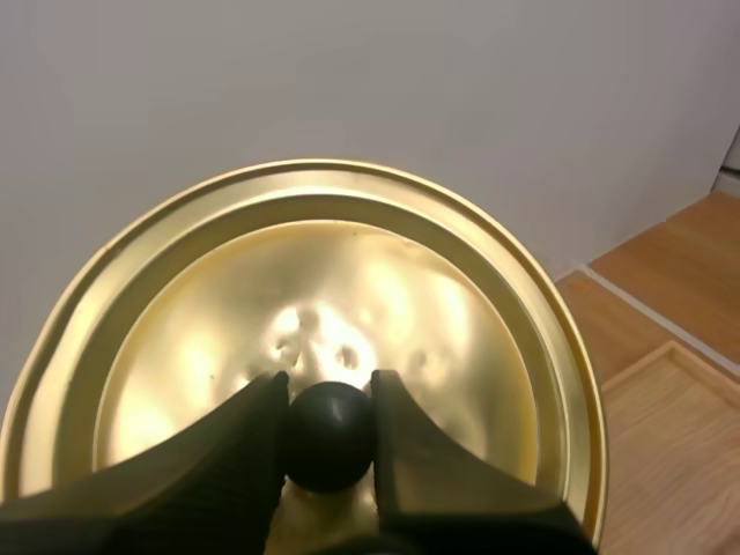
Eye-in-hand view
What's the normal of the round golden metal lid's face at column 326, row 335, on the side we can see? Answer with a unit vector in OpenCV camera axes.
(0.04, -0.25, -0.97)
